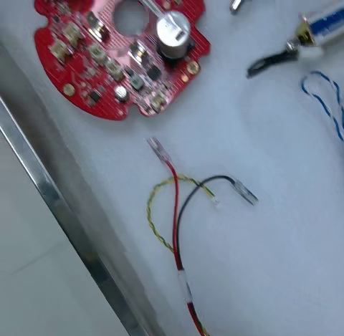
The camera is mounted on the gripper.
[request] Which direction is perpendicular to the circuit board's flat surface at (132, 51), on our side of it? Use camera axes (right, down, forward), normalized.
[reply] [0.02, -0.03, -1.00]
